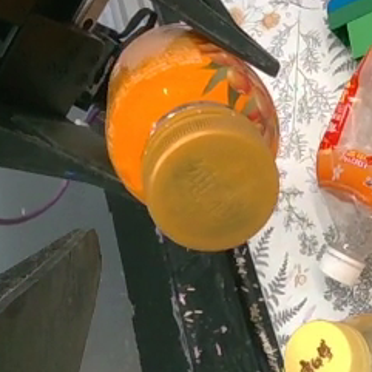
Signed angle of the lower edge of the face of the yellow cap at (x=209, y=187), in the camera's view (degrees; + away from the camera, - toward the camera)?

21

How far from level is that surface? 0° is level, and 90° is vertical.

57°

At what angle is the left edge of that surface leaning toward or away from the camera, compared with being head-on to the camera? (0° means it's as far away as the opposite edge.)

3° toward the camera

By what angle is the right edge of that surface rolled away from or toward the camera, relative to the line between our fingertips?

7° away from the camera

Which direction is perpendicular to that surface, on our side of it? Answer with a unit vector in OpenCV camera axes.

[0.02, 0.35, -0.94]

